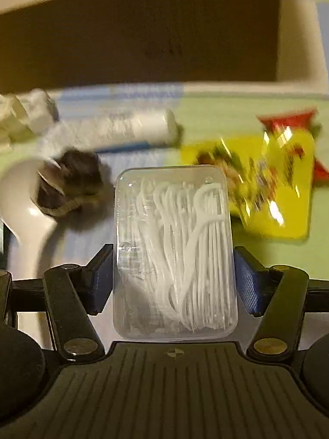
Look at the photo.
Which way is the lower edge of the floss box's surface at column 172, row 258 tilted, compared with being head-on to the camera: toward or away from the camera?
Toward the camera

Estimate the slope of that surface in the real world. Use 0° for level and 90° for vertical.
8 degrees

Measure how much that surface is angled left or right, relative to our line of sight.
Left by 3 degrees

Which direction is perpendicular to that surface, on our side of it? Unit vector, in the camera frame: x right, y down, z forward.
(-0.08, -0.32, -0.94)

